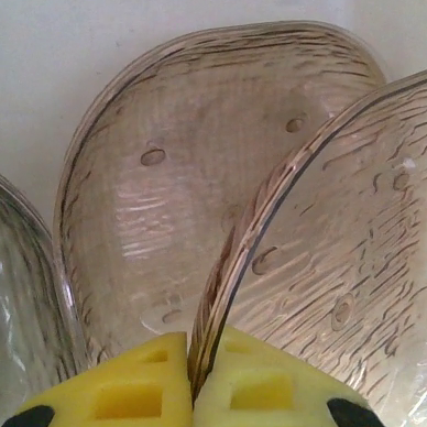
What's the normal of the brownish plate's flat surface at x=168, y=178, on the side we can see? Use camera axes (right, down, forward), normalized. (0.53, 0.27, -0.80)
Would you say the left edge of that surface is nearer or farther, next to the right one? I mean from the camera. Nearer.
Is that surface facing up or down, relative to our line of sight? Down.
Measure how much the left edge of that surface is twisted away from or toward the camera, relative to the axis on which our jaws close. 31 deg toward.
